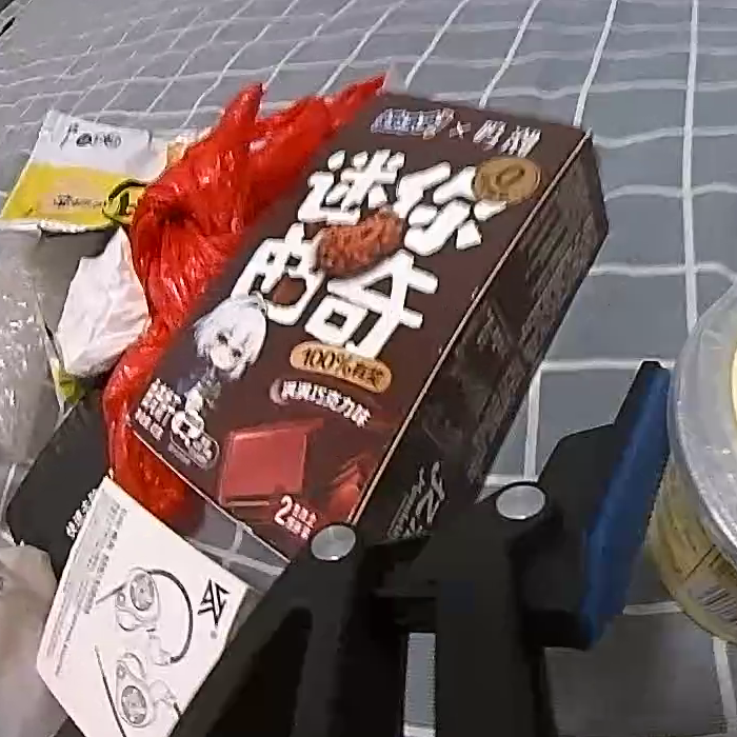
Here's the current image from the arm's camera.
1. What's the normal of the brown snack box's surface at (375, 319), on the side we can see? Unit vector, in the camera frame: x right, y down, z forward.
[-0.40, -0.53, -0.75]
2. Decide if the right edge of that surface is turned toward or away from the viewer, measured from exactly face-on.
toward
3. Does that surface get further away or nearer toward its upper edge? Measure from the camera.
further away
